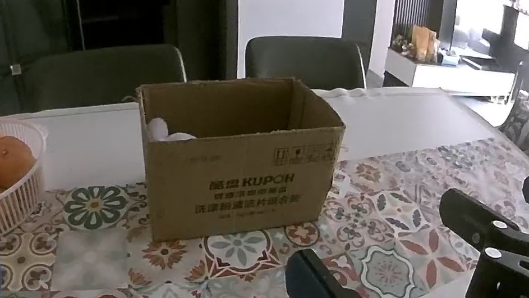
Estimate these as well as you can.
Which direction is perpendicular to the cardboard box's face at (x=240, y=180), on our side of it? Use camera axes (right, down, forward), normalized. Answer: [0.32, 0.55, -0.77]
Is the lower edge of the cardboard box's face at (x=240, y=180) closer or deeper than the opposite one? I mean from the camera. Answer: Deeper
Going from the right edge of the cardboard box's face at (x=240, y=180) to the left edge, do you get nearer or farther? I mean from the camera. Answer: Nearer
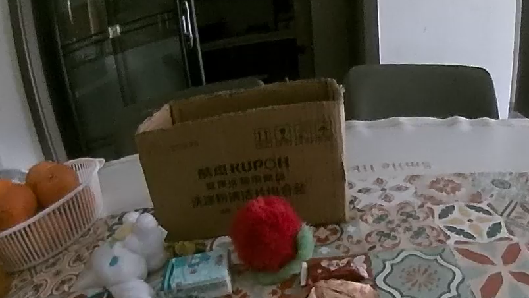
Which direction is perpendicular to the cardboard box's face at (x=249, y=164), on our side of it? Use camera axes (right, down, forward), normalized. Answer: [-0.08, 0.35, -0.93]
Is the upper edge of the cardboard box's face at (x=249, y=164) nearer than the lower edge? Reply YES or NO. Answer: YES
